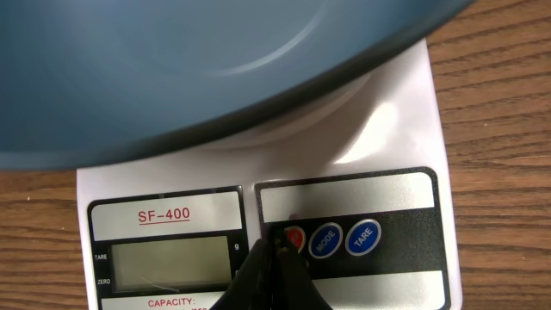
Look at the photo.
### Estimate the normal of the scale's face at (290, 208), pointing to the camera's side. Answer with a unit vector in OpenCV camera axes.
(-0.11, -0.03, -0.99)

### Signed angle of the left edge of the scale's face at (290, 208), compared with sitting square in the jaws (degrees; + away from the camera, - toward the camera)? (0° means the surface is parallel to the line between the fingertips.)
6

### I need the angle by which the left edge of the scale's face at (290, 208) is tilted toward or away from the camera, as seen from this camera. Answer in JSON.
{"direction": "away", "degrees": 3}

